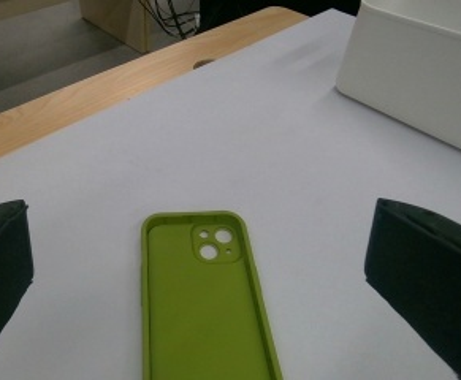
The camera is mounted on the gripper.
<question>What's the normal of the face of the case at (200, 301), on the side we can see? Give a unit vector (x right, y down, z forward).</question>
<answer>(0.15, -0.65, -0.74)</answer>
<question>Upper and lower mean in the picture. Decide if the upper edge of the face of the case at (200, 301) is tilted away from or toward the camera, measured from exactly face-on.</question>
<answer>Away</answer>
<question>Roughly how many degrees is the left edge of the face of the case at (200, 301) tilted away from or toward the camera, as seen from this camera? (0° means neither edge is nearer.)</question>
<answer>6 deg toward</answer>
